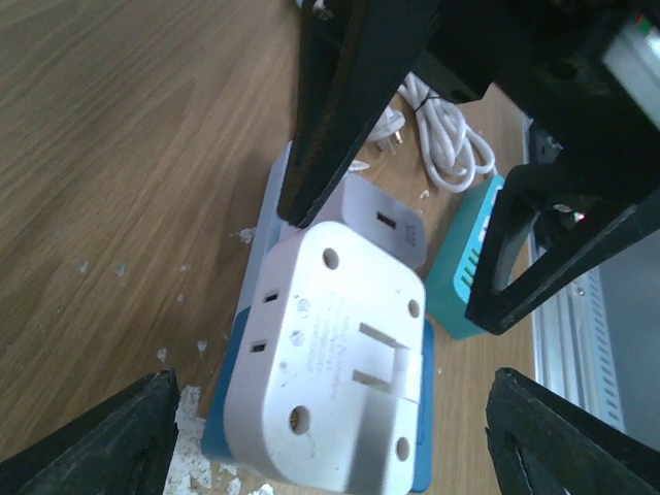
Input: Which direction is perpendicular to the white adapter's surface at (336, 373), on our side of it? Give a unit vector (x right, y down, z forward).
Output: [0.67, -0.26, -0.69]
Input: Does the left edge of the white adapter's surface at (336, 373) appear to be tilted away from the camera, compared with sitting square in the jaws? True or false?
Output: False.
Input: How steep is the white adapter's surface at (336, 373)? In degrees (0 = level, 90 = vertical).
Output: 11°.
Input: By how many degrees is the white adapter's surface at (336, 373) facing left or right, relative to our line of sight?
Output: Right by 43°.
